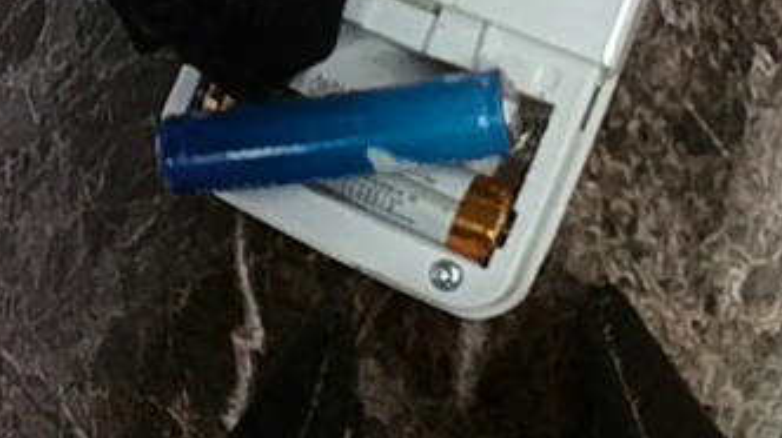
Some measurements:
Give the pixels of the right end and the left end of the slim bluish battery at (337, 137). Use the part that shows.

(515, 111) and (158, 157)

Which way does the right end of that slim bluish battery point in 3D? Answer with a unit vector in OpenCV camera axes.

(0.95, -0.11, -0.30)

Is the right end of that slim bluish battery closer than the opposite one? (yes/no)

yes

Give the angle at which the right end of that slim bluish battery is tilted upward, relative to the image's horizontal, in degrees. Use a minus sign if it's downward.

7

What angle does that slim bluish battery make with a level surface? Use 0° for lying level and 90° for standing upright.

3 deg

